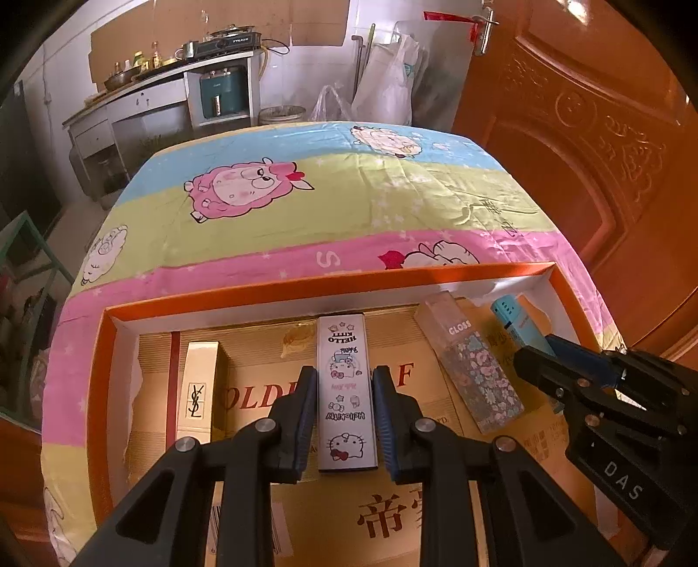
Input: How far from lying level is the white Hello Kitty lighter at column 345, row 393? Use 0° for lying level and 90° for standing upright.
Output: 2°
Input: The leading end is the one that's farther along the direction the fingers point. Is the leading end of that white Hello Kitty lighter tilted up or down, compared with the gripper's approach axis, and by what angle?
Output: 39° up
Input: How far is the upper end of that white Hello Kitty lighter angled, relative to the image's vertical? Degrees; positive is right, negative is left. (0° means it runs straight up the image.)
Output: -5
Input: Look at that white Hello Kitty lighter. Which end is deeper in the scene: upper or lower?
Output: upper
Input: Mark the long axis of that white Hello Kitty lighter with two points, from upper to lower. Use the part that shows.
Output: column 339, row 315 and column 351, row 470
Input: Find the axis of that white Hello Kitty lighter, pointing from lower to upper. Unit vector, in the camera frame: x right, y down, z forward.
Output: [-0.08, -0.76, 0.64]
